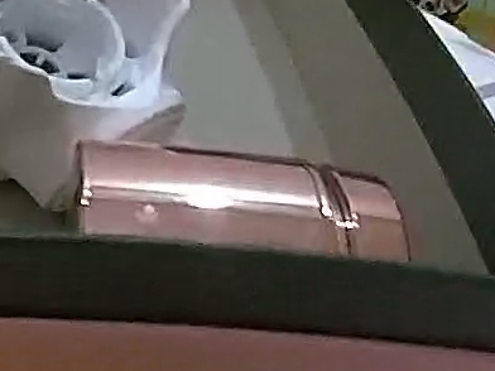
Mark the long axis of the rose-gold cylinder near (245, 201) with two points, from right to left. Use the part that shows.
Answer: (412, 231) and (76, 180)
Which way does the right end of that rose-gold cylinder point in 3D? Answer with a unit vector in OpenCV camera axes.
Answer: (0.98, 0.12, 0.17)
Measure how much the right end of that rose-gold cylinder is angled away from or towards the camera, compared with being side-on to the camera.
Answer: 10 degrees away
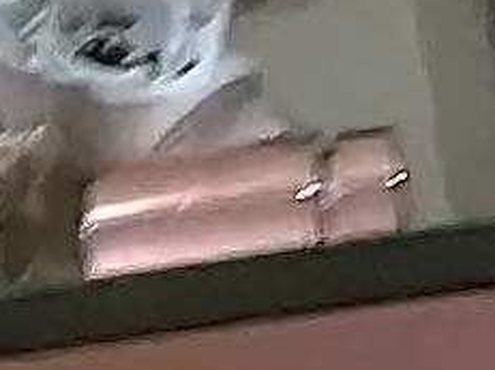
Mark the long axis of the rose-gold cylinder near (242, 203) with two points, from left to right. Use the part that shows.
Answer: (76, 228) and (407, 180)
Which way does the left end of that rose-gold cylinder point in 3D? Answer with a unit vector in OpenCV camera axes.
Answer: (-0.98, 0.14, 0.14)
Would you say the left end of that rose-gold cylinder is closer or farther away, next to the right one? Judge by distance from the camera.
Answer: Farther away
